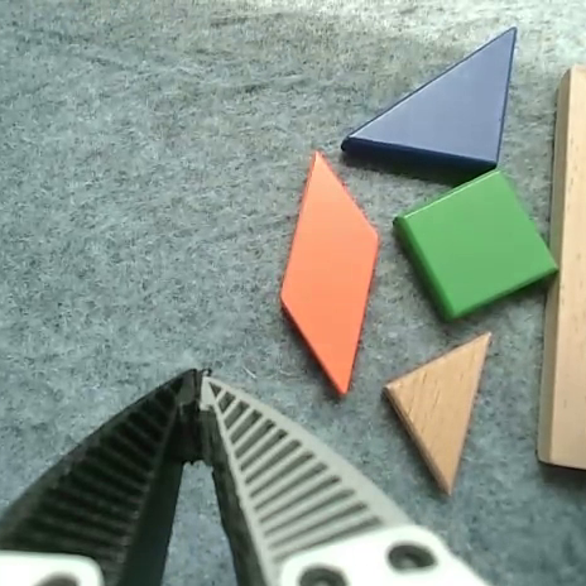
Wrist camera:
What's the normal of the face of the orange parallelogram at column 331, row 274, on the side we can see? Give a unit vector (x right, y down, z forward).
[0.02, -0.17, -0.99]
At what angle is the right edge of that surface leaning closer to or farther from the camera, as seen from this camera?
farther by 5°
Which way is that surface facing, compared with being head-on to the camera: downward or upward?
up
